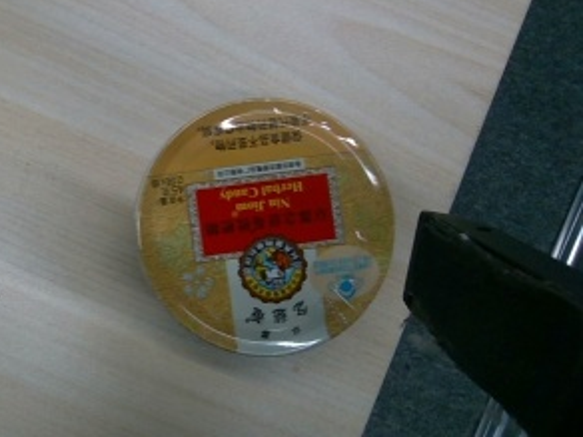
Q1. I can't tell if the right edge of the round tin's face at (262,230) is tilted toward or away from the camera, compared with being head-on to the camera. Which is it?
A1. away

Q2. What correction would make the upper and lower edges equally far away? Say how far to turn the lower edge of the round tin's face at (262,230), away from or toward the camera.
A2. turn it toward the camera by 3°

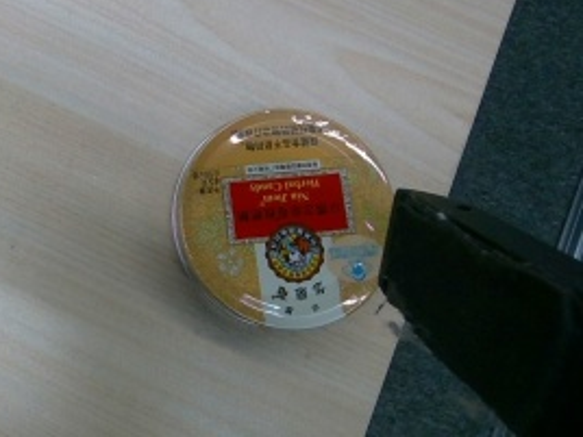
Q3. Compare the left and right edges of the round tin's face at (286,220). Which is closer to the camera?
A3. left

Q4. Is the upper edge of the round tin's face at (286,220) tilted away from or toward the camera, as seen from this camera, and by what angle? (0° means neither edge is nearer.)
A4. away by 4°

